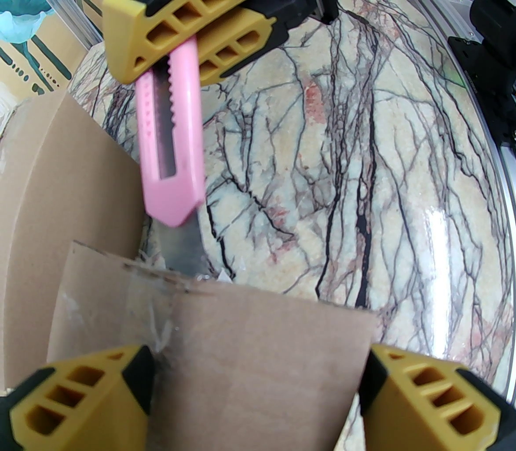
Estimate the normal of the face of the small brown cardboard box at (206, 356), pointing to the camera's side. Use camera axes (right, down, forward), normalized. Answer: x=-0.27, y=-0.30, z=-0.92
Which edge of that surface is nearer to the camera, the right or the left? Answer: The right edge.
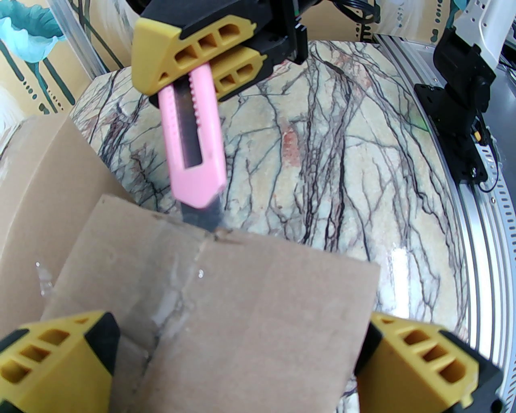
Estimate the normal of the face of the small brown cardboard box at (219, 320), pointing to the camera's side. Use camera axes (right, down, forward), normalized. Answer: x=-0.19, y=-0.49, z=-0.85
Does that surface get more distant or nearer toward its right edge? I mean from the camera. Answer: Nearer.
